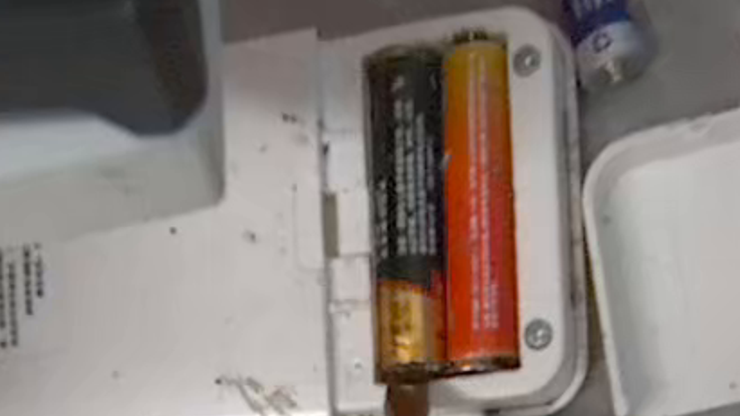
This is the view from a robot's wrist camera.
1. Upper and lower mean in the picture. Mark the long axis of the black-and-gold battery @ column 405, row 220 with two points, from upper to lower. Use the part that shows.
column 398, row 48 and column 412, row 381
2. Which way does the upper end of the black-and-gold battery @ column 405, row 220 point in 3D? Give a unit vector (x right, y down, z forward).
x=-0.04, y=-0.95, z=0.31
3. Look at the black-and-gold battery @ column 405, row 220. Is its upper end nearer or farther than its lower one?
Farther.
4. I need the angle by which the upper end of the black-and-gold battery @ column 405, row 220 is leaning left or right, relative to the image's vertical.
Left by 2 deg.
